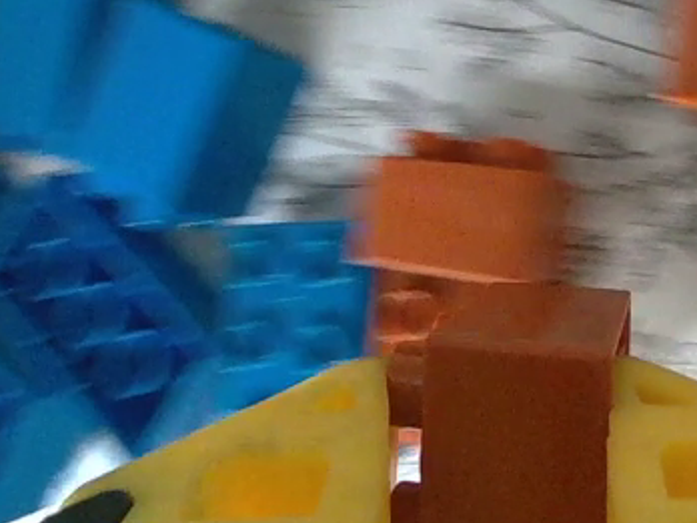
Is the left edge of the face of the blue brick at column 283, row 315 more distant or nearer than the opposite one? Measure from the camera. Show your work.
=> Normal (right, down, forward): x=-0.49, y=0.01, z=-0.87
Result: more distant
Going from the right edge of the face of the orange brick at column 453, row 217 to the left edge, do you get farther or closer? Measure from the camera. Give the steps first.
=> Normal (right, down, forward): x=-0.50, y=0.02, z=-0.87
Result: farther
